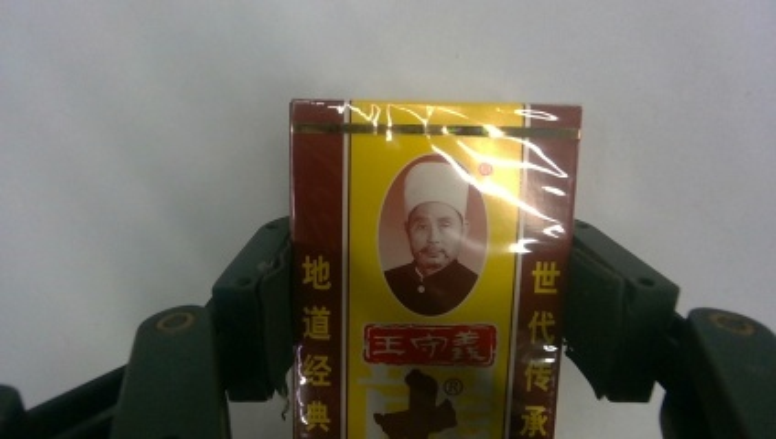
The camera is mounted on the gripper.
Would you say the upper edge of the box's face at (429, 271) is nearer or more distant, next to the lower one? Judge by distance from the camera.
Nearer
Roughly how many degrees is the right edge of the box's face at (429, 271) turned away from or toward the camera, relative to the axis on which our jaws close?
Toward by 2 degrees
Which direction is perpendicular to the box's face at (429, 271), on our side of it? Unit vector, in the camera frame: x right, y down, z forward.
(-0.02, 0.16, -0.99)
